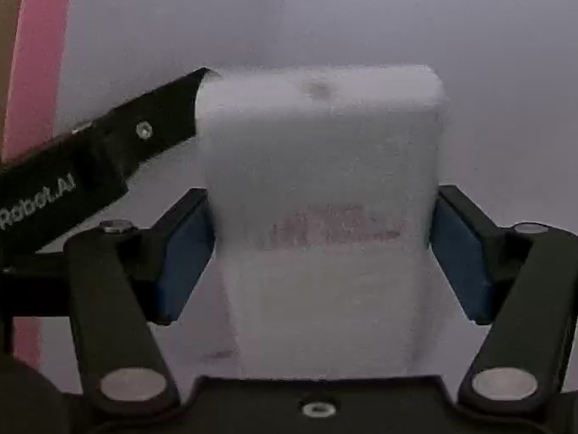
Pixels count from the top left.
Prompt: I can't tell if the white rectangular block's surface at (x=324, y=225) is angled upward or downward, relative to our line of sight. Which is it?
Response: down

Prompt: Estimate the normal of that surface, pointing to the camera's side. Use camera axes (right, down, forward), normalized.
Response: [-0.03, 0.42, -0.91]

